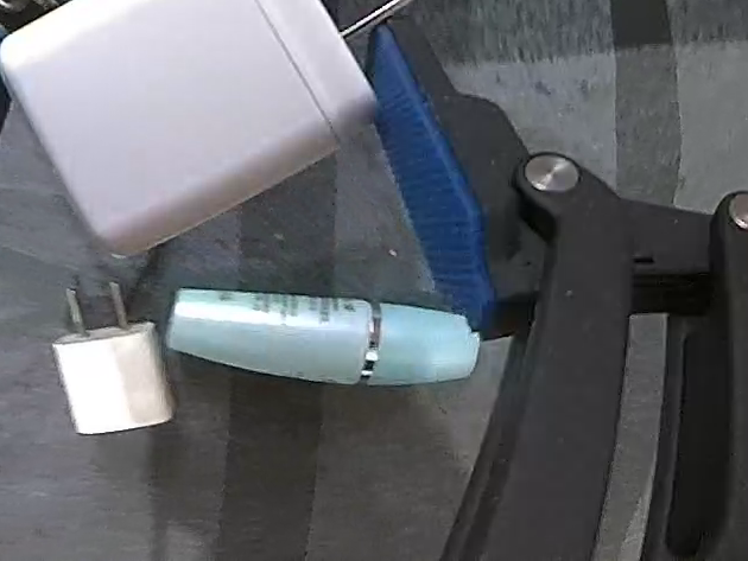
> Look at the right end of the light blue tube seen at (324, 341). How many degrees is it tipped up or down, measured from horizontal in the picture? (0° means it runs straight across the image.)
6 deg down.
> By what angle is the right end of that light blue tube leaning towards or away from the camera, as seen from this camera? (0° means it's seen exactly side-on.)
6 deg away from the camera.
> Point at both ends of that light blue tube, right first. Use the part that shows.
(479, 349) and (170, 318)
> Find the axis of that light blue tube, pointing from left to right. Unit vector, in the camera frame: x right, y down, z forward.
x=0.98, y=0.12, z=0.15
